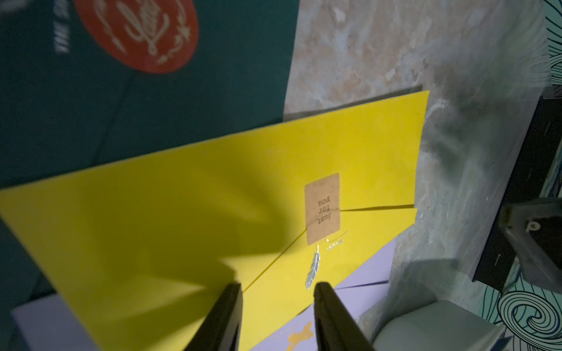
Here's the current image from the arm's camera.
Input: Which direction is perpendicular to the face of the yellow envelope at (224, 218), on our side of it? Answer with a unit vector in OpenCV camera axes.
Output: (0.49, 0.24, -0.84)
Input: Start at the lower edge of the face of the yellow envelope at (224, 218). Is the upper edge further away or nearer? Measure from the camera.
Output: nearer
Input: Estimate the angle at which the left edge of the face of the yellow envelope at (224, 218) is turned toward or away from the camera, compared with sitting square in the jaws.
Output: toward by 28 deg
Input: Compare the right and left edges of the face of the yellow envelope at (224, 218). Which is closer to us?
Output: left
